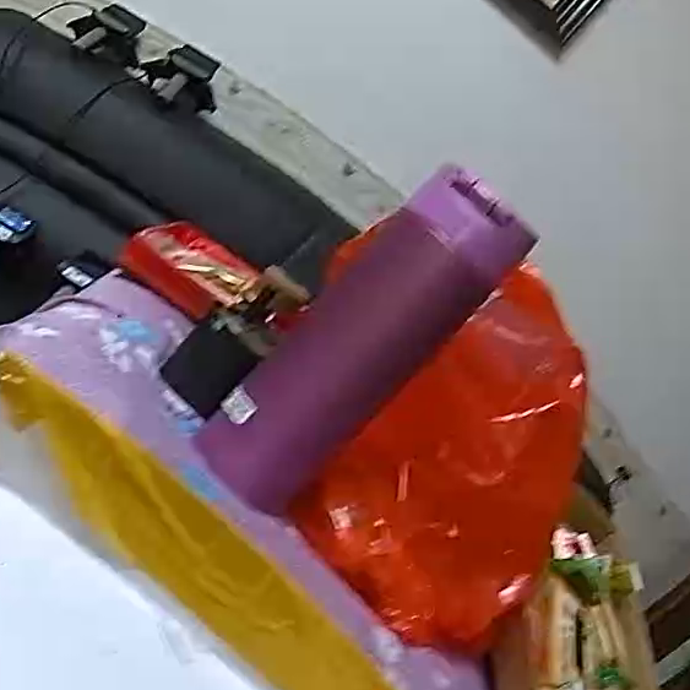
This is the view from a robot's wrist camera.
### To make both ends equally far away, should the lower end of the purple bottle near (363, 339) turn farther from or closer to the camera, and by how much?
Turn it 1 degree farther from the camera.

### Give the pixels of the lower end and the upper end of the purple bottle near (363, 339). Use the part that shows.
(230, 488) and (493, 192)

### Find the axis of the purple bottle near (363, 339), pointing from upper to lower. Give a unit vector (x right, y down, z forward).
x=-0.67, y=0.75, z=0.00

